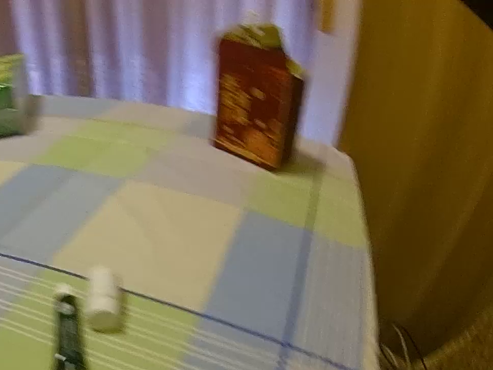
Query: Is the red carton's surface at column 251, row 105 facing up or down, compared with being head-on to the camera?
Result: down
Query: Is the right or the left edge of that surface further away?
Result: left
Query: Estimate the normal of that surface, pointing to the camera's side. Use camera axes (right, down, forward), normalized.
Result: (-0.47, 0.36, -0.81)
